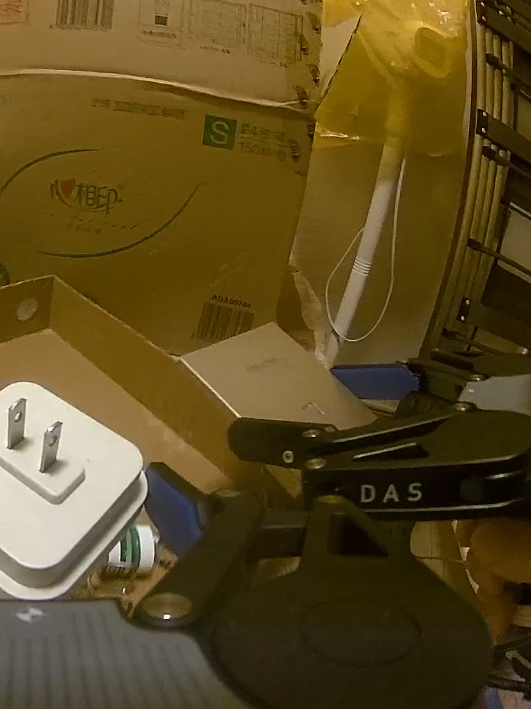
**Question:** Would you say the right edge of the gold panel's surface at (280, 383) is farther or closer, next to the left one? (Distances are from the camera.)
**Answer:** Farther.

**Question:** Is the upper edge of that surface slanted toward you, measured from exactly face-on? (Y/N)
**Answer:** N

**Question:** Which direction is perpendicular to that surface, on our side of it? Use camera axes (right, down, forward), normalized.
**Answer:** (0.44, -0.73, -0.52)

